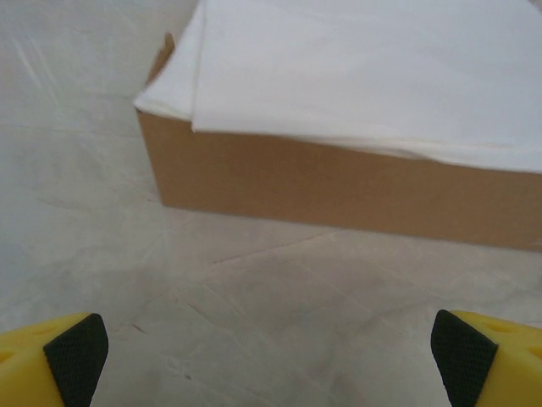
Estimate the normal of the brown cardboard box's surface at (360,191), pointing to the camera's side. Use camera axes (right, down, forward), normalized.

[-0.08, 0.82, -0.57]

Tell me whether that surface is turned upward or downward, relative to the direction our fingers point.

Down

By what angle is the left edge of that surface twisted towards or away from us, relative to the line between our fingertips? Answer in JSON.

{"direction": "away", "degrees": 5}

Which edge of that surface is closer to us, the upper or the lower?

The upper edge

